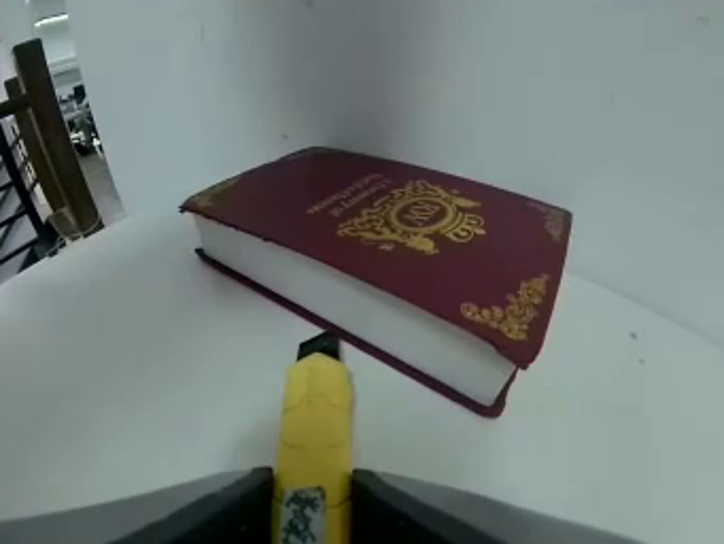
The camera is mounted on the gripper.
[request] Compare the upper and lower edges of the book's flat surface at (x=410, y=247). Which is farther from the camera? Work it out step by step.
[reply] Normal (right, down, forward): x=0.03, y=-0.80, z=-0.60
Result: upper
